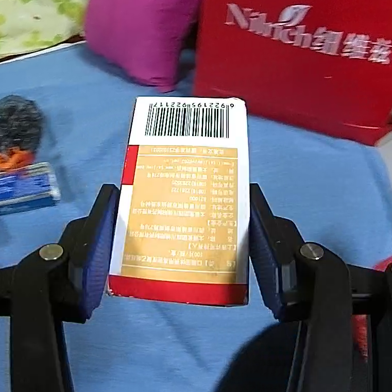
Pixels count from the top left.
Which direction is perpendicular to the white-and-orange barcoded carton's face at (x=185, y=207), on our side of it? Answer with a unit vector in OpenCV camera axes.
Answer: (0.00, -0.31, -0.95)
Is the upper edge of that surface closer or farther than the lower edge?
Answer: Farther
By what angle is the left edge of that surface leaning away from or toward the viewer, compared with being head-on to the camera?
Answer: Away from the viewer by 2°
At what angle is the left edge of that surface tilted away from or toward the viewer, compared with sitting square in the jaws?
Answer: Away from the viewer by 4°
